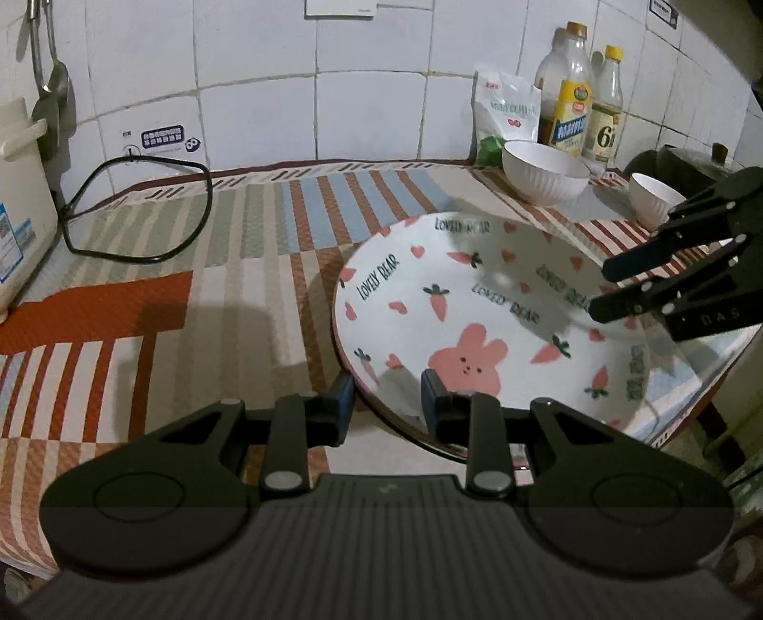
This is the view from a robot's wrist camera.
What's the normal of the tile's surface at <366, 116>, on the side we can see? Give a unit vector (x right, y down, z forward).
x=0.28, y=0.68, z=-0.67
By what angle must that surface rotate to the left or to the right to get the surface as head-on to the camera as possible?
turn it 14° left
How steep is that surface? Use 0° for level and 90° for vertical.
89°
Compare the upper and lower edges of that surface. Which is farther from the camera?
lower
